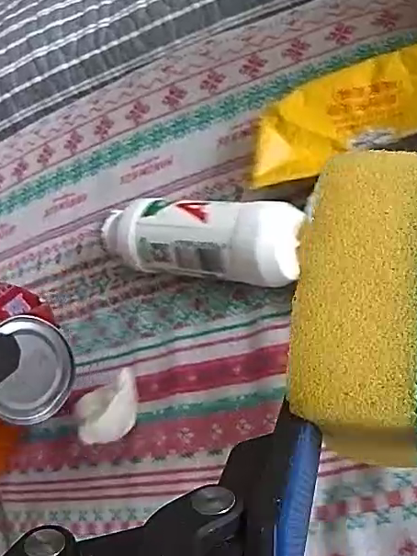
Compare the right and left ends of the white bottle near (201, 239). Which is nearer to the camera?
right

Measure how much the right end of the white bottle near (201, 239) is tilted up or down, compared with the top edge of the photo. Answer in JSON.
{"direction": "down", "degrees": 4}

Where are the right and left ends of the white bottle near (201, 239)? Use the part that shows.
(301, 246) and (101, 233)

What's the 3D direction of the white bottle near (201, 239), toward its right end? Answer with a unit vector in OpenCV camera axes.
(0.80, 0.08, -0.59)

